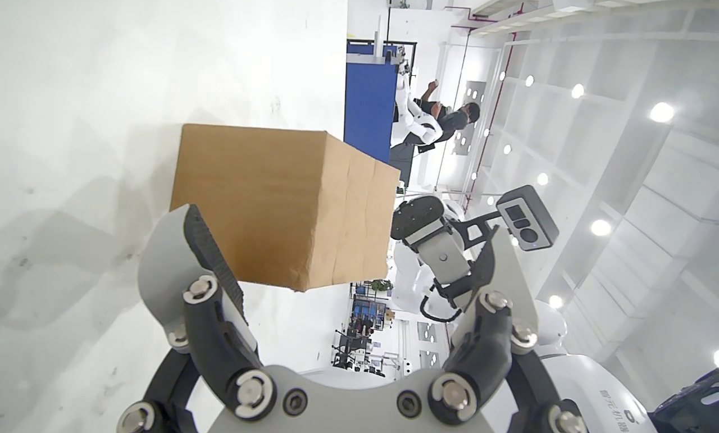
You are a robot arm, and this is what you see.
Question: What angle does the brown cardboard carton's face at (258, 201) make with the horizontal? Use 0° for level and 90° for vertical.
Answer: 89°

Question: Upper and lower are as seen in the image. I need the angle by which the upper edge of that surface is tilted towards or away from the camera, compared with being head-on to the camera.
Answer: 5° away from the camera

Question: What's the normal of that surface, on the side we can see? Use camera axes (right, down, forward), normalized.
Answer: x=-0.05, y=-0.03, z=-1.00

